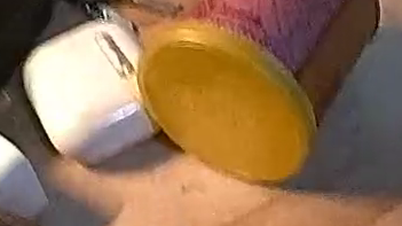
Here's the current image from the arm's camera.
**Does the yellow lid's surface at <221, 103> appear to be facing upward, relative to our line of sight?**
no

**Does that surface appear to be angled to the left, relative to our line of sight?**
yes

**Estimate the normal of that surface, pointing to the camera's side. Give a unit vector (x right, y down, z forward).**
(-0.50, 0.64, -0.58)

